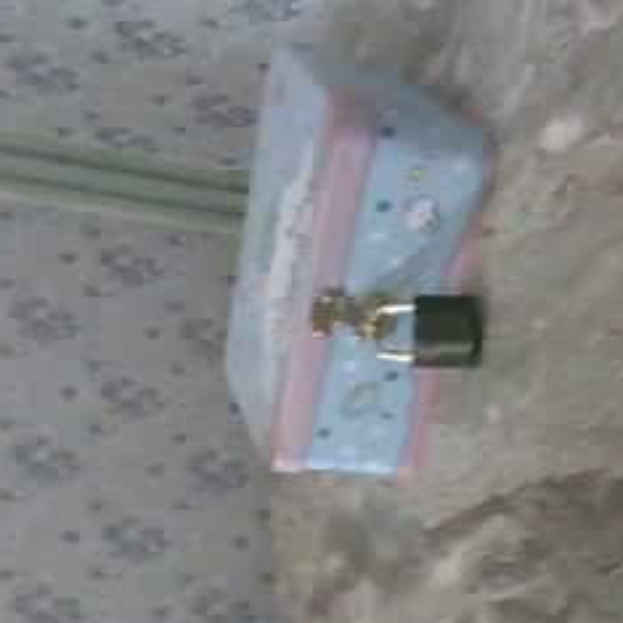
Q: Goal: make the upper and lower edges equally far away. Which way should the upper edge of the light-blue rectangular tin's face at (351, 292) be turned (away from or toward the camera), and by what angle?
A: Turn it 21 degrees away from the camera.
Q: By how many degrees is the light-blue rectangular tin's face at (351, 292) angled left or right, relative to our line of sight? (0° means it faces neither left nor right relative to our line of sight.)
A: 18 degrees right.
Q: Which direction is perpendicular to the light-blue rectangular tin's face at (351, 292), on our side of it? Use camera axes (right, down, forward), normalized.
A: [0.26, 0.36, -0.89]
